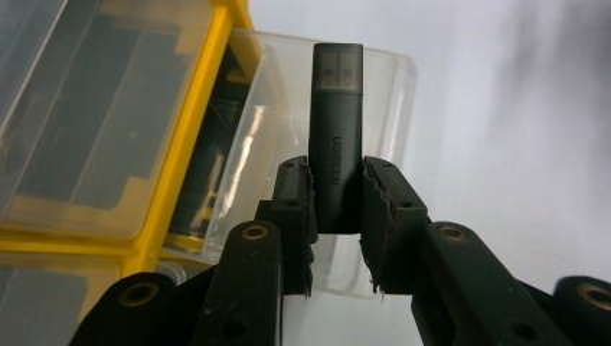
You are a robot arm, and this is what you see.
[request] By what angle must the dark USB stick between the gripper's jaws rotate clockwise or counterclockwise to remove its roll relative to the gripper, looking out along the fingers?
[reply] Turn it 1 degree counterclockwise.
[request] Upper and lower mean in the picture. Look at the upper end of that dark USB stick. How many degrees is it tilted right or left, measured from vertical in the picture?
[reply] 1 degree right.
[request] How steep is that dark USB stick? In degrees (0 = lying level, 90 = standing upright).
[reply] 21 degrees.
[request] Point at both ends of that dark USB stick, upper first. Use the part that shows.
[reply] [339, 43] and [334, 233]
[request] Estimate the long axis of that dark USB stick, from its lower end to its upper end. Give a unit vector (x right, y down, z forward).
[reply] x=0.02, y=-1.00, z=-0.09
